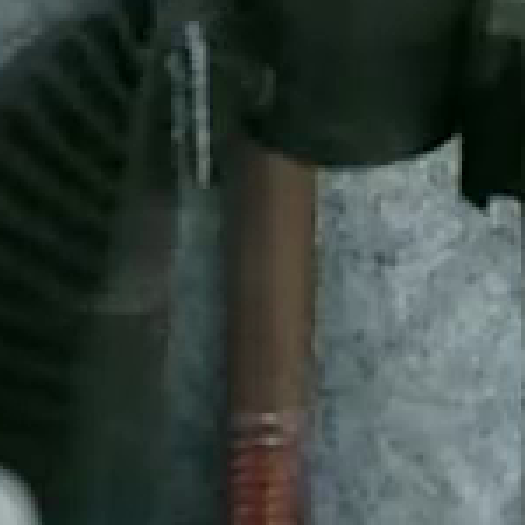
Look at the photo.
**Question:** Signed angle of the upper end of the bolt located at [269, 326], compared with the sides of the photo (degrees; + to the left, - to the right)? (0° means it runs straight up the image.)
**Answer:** -1

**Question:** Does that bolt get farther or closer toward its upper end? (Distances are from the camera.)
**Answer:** farther

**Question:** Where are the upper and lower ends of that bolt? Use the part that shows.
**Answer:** [274, 145] and [265, 524]

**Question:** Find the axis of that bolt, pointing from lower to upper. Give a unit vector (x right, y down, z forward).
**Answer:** [0.01, -0.95, 0.31]

